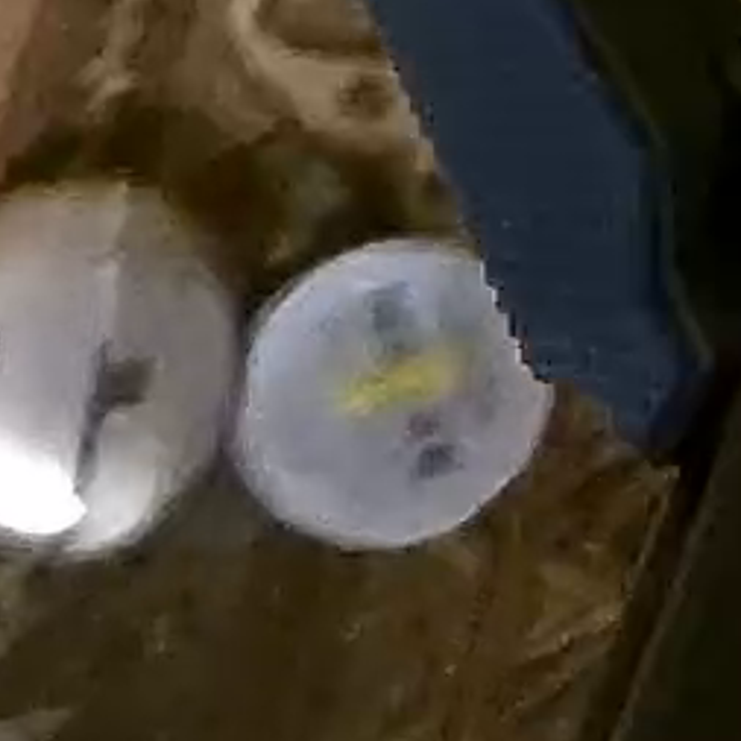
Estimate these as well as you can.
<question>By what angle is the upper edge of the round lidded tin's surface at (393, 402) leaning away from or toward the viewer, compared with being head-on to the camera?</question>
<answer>Away by 3°</answer>
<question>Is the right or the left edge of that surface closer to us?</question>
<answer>Left</answer>
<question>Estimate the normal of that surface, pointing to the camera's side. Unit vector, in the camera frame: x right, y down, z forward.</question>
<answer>[0.19, -0.07, -0.98]</answer>
